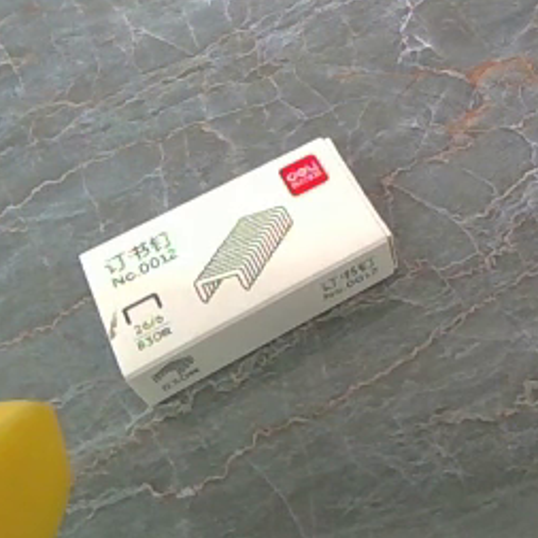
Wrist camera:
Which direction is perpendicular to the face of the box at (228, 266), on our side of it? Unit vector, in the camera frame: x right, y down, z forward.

x=-0.24, y=-0.47, z=-0.85

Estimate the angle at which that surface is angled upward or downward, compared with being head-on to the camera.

Up by 30 degrees

